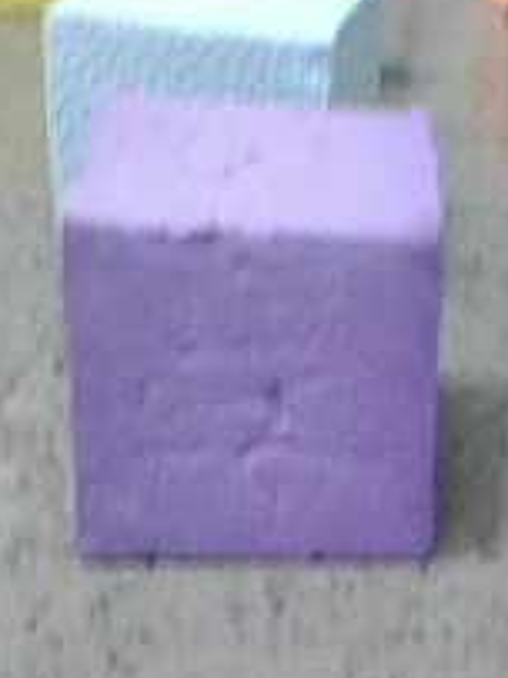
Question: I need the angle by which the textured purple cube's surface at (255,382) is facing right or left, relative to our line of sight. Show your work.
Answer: Normal (right, down, forward): x=-0.03, y=0.39, z=-0.92
Result: 2° left

